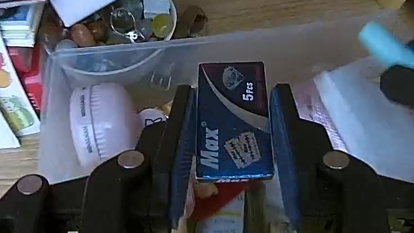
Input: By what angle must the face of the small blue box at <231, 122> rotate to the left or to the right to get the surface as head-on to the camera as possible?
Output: Turn it right by 3°
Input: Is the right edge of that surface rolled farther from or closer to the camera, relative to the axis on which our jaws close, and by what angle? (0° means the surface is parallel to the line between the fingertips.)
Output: Closer by 3°
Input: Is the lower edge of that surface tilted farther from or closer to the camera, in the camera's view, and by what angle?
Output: Closer by 21°
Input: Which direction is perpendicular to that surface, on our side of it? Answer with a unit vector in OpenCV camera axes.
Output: x=-0.10, y=-0.38, z=-0.92
